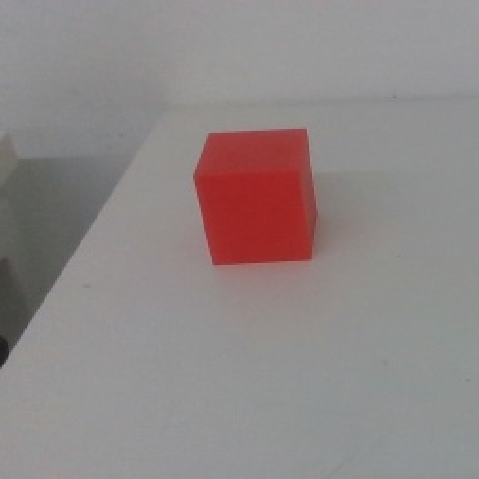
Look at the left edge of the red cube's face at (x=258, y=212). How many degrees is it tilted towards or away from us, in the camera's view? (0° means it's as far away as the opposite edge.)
7° away
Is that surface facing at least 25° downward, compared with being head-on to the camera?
yes
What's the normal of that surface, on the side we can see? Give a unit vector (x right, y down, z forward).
x=-0.11, y=0.57, z=-0.81
